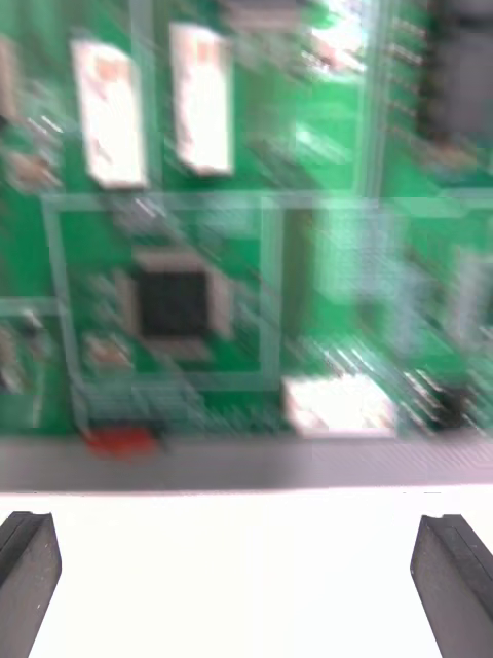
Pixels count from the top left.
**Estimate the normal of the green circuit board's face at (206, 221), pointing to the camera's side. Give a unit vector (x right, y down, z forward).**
[0.02, 0.34, -0.94]

